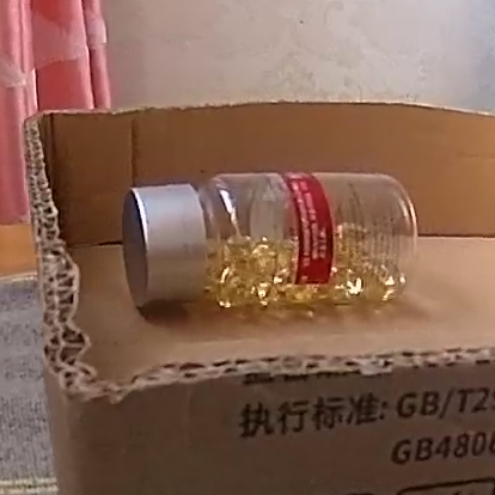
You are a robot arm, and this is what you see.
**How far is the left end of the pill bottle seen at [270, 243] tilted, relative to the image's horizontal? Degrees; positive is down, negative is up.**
3

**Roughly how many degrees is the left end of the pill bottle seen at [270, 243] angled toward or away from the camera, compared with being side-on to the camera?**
17 degrees toward.

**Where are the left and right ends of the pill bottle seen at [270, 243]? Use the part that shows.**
[121, 254] and [418, 237]

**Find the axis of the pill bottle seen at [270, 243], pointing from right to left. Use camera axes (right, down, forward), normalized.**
x=-0.96, y=0.07, z=-0.26

